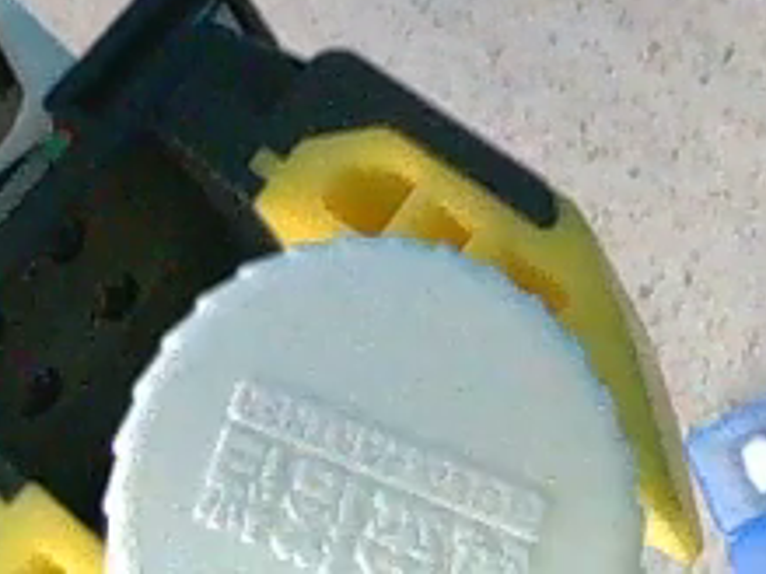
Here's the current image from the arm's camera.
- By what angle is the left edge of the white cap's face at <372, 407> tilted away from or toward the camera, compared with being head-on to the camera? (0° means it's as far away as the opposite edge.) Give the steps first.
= Normal (right, down, forward): x=0.08, y=-0.18, z=-0.98
Result: toward by 4 degrees
